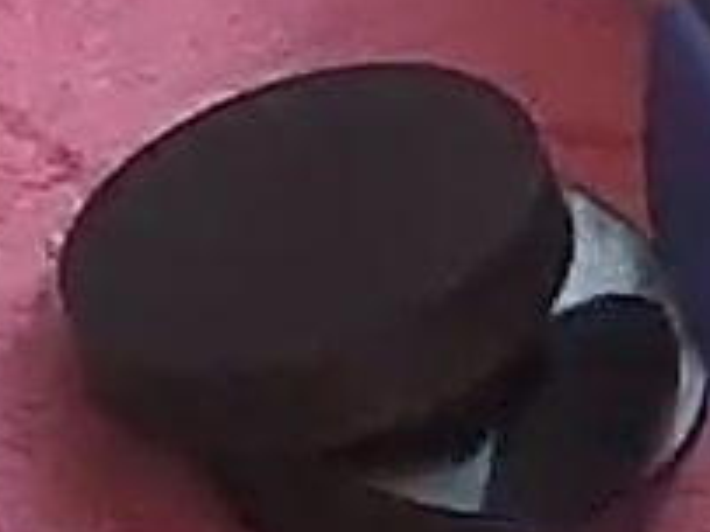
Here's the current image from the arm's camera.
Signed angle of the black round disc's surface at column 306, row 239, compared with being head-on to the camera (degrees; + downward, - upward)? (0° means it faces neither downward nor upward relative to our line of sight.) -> -51
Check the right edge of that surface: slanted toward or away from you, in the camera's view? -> Toward me.
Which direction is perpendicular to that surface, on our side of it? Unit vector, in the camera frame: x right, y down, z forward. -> (-0.19, -0.75, -0.63)
